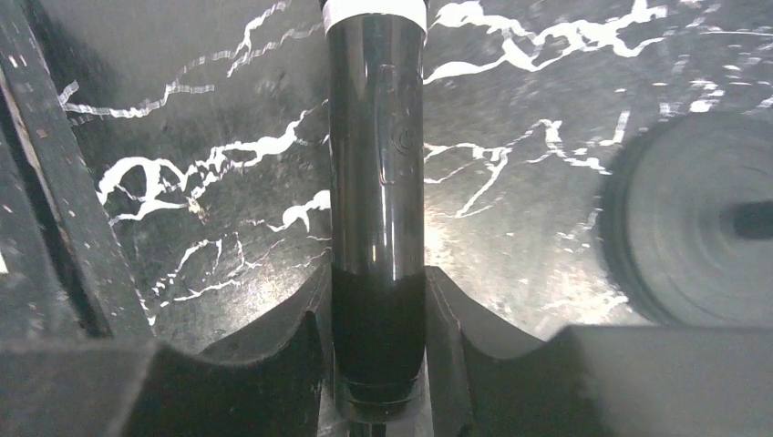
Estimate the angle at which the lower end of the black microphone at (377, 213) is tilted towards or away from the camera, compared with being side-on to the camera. 0 degrees
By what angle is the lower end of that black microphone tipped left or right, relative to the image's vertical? right by 2 degrees
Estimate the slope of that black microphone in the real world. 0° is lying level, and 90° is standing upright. 5 degrees
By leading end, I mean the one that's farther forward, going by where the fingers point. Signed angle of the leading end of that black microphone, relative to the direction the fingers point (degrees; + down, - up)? -41
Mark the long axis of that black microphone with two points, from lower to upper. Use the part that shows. (382, 422) and (371, 0)
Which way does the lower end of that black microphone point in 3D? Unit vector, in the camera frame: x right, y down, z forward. x=0.03, y=1.00, z=0.01
